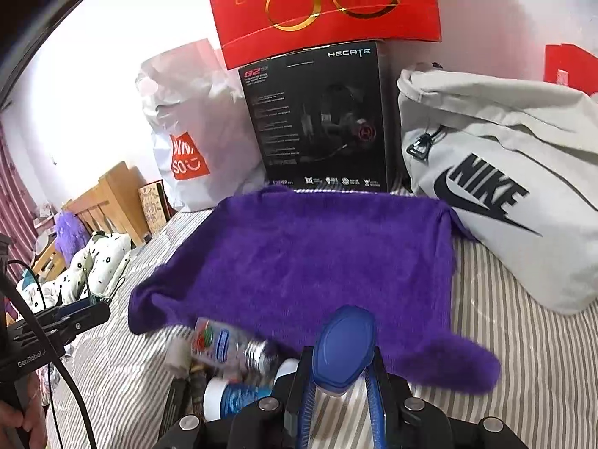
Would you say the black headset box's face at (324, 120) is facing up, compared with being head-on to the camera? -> no
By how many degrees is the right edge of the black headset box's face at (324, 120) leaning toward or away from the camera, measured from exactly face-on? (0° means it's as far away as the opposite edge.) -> 22 degrees toward the camera
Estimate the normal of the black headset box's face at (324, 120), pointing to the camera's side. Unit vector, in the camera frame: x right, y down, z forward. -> (-0.41, 0.60, -0.69)
